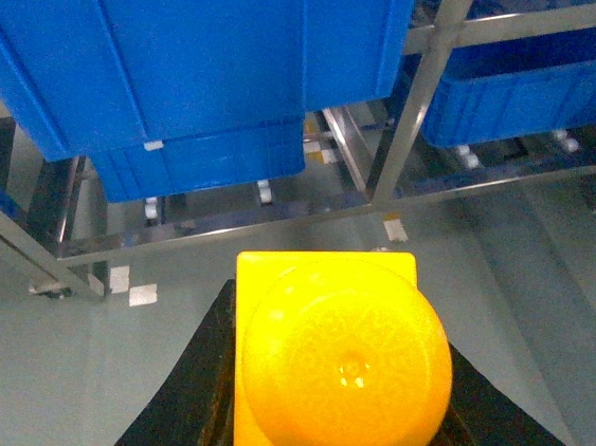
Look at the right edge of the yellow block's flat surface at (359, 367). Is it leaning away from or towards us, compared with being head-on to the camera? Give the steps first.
Normal (right, down, forward): (0.07, -0.28, -0.96)
Result: Away.

